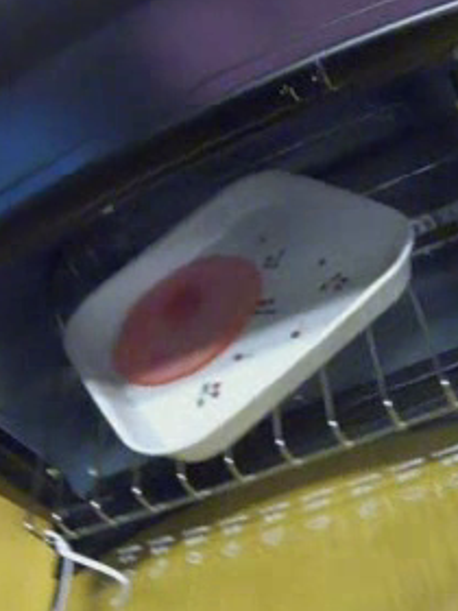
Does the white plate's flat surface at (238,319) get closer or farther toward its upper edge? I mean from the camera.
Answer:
Farther.
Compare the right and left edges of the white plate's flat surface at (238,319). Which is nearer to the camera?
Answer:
Right.
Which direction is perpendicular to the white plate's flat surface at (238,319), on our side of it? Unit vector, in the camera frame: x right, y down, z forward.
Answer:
[-0.49, -0.63, -0.60]
